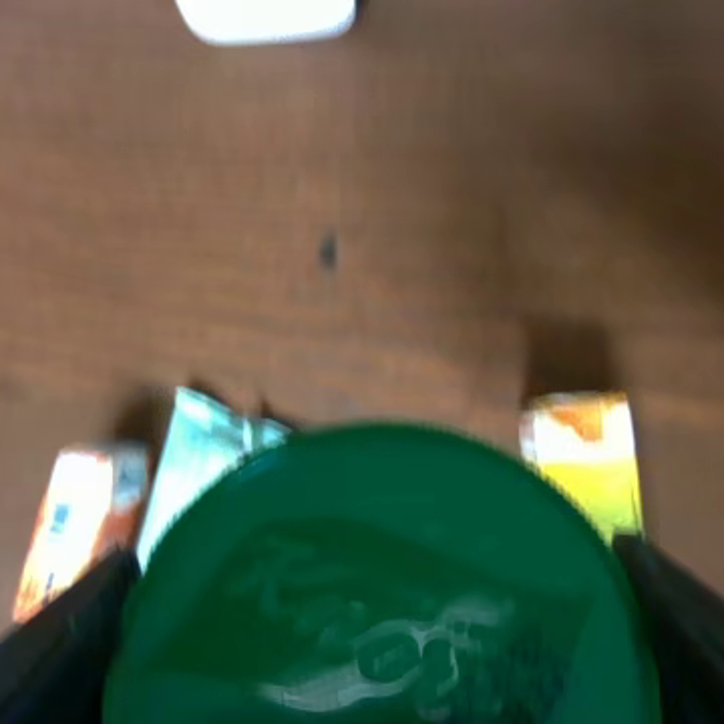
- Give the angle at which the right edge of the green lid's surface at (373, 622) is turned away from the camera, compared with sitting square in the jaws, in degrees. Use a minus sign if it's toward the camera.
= 0
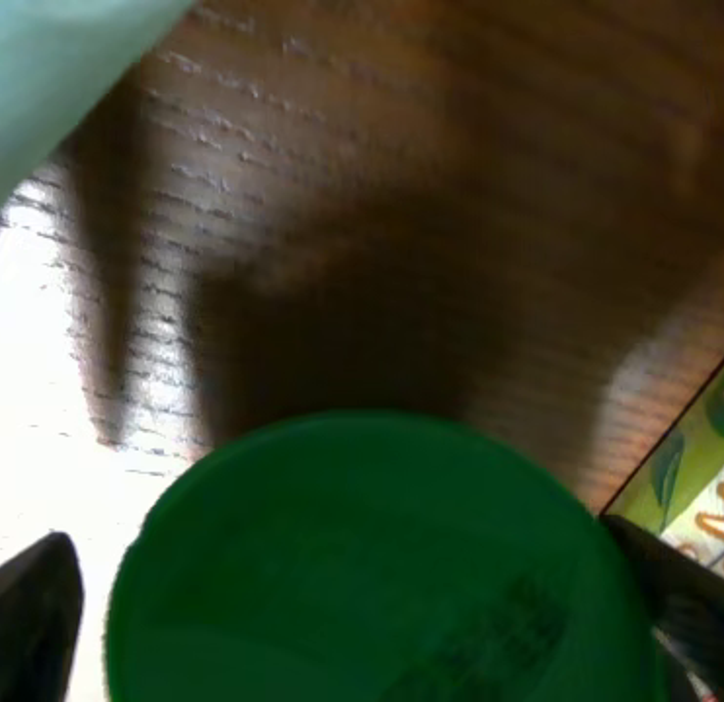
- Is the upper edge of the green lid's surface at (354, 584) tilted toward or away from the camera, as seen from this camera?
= Away from the camera.
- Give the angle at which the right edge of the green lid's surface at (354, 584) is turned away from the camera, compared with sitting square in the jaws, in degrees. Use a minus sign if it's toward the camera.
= 1
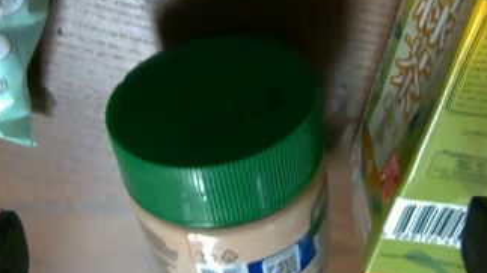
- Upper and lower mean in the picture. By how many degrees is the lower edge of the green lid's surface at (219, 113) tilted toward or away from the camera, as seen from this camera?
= Toward the camera by 48 deg.
